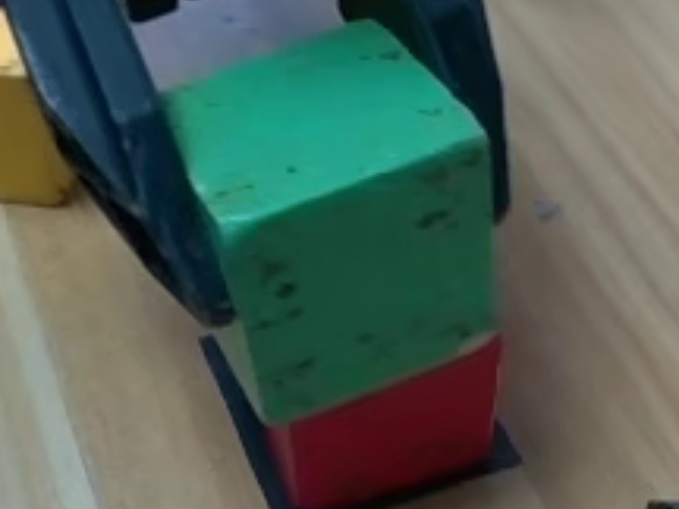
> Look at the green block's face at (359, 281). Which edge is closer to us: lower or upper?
Upper.
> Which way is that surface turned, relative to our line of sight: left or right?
Right.
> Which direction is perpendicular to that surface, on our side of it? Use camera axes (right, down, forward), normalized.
x=0.37, y=0.57, z=-0.74
